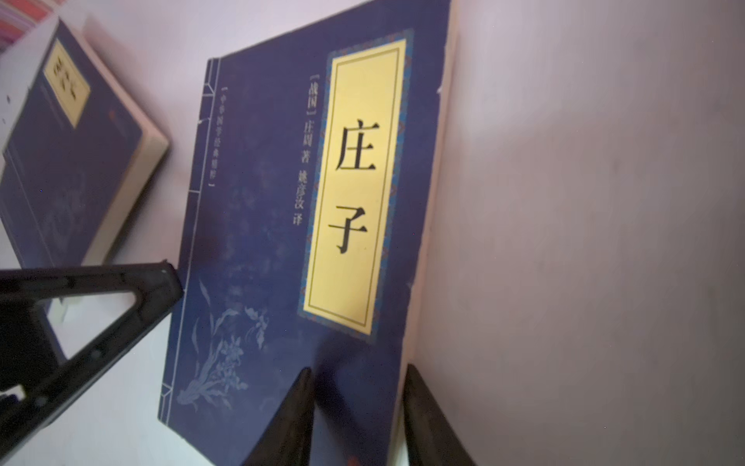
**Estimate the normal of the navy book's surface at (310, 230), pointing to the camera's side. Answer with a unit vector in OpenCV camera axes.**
(-0.44, -0.07, -0.90)

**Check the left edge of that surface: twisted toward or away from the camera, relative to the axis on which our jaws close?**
away

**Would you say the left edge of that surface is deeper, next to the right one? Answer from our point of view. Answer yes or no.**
yes

